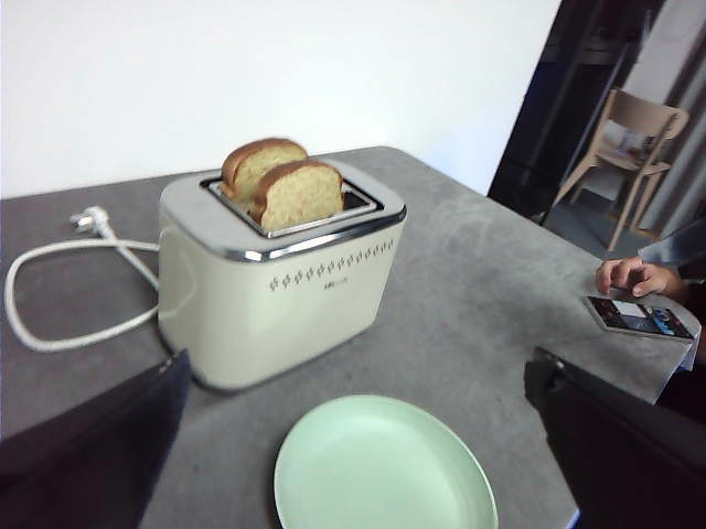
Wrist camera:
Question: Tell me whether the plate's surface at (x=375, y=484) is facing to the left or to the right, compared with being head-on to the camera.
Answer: To the right

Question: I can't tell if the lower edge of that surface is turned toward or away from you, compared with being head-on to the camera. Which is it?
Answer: Toward me

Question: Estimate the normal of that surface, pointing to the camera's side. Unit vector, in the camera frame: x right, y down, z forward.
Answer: [0.19, -0.79, -0.58]

